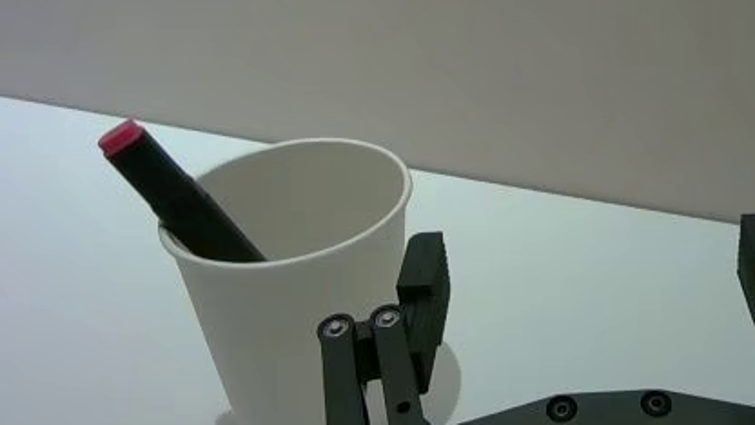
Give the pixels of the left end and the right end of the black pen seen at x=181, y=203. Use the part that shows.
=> x=108, y=131 and x=251, y=271
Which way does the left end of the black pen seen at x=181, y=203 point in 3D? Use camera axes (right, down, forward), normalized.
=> [-0.60, -0.68, -0.42]
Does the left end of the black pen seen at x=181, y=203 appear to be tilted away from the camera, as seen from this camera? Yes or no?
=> No
